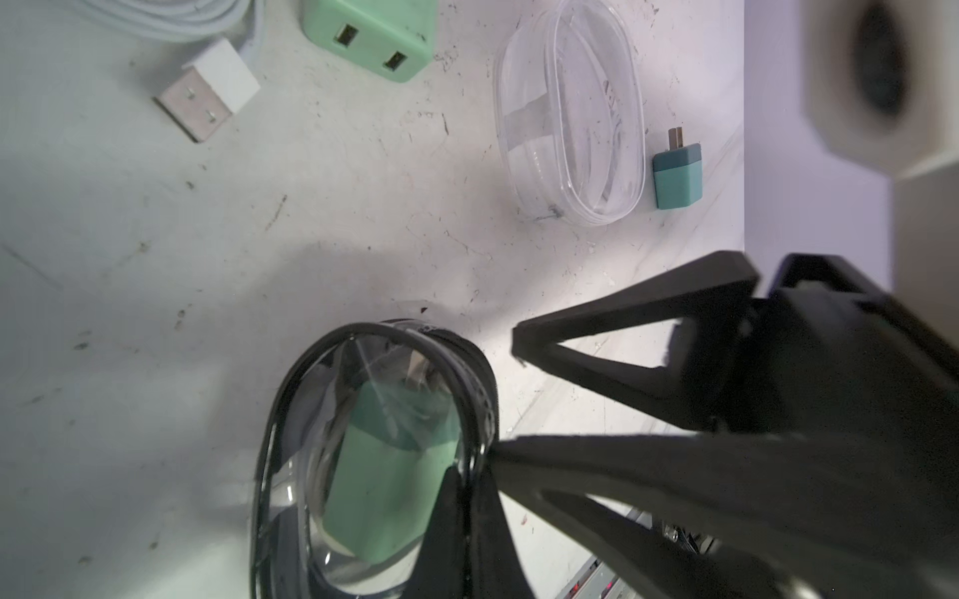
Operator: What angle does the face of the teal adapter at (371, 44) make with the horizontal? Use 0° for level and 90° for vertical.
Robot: 89°
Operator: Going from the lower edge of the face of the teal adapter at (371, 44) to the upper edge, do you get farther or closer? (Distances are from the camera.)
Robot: Closer
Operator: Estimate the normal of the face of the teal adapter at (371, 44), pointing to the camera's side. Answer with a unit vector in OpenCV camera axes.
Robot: [-0.06, 1.00, 0.03]
